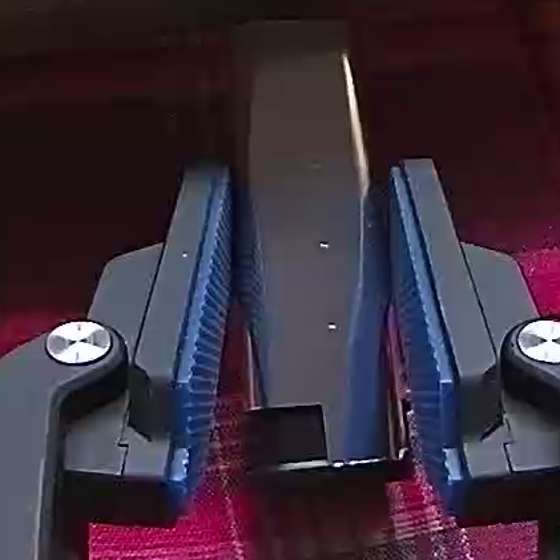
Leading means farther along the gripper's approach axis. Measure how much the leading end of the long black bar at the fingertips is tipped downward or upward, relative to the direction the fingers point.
31 degrees up

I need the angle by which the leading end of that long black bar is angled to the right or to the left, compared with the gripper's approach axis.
5 degrees left

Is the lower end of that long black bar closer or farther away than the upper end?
closer

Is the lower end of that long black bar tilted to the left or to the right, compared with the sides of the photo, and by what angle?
6 degrees right

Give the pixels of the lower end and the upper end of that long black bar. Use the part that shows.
(337, 484) and (290, 21)

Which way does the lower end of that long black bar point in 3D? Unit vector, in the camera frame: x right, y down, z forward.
[0.07, 0.93, -0.37]

